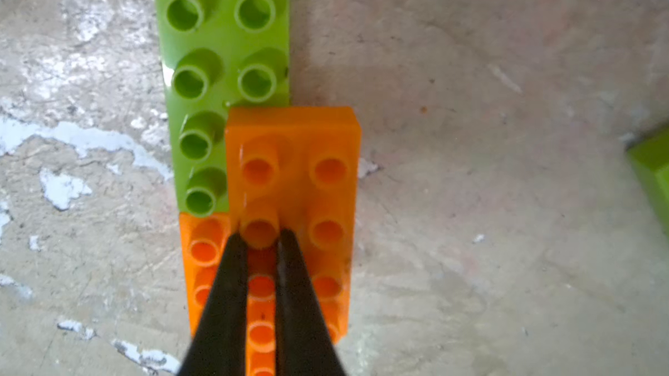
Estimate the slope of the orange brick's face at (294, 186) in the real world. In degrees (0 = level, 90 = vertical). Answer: 6°
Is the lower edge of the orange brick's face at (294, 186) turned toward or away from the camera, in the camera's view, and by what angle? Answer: away from the camera by 33°
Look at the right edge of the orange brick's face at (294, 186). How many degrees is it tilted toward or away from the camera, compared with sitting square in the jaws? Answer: toward the camera by 3°
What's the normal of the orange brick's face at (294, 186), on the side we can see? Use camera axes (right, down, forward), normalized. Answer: (0.12, 0.55, -0.83)
